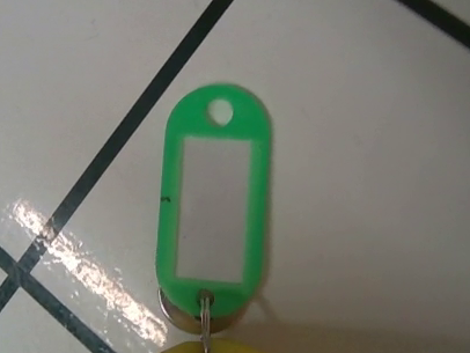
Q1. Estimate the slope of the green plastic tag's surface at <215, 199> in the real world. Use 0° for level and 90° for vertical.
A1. 0°.

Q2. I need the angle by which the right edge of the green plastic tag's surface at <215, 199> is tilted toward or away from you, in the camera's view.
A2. 9° toward.

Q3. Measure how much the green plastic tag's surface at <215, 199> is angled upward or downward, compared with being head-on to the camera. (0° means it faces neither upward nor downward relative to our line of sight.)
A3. 0°.

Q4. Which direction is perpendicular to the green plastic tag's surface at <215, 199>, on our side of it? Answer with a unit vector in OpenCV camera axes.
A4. [-0.11, -0.05, -0.99]

